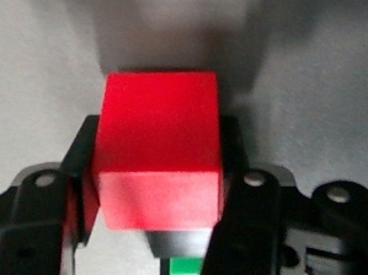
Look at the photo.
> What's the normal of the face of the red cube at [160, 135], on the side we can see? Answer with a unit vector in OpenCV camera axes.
(0.00, -0.52, -0.85)
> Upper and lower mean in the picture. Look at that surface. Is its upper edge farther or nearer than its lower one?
farther
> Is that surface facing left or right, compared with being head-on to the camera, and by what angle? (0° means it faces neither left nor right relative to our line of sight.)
left by 3°
